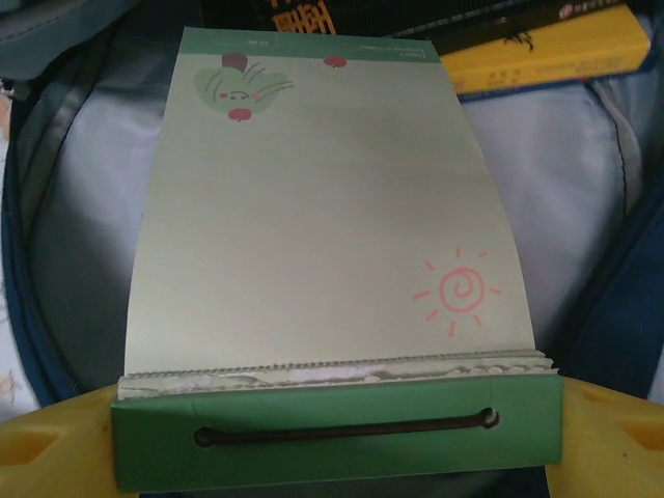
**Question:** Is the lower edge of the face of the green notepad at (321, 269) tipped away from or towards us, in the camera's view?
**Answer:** Towards us

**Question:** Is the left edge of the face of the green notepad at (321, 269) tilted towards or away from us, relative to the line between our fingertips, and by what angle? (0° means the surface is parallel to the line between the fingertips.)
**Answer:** Towards us by 4°

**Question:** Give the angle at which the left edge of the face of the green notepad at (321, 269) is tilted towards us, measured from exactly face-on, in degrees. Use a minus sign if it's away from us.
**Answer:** 2

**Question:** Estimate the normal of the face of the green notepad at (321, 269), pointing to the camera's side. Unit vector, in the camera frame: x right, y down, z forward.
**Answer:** [0.06, -0.49, -0.87]

